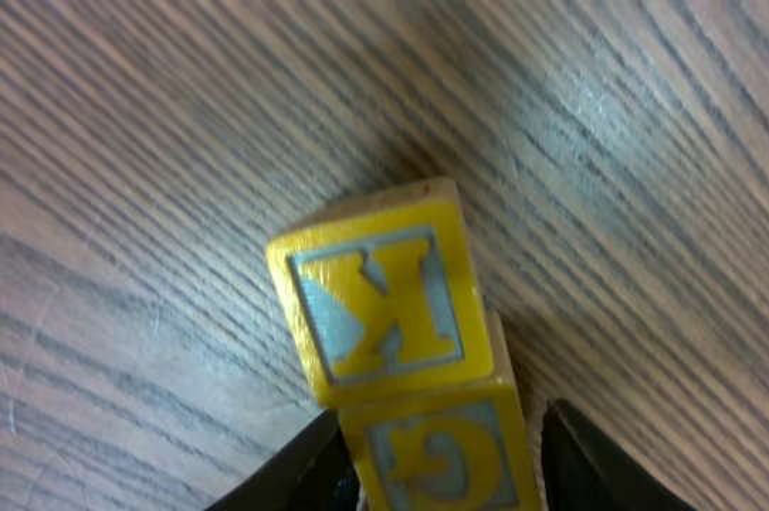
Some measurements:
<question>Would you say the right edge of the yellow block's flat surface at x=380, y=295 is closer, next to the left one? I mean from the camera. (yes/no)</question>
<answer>yes</answer>
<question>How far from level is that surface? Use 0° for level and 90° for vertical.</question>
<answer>0 deg</answer>
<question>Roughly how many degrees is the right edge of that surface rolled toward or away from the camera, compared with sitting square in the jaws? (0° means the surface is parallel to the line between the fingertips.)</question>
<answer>0 deg</answer>
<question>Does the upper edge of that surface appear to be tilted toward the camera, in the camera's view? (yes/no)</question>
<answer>yes</answer>
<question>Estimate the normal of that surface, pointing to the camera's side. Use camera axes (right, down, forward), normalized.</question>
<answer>[-0.14, 0.27, -0.95]</answer>
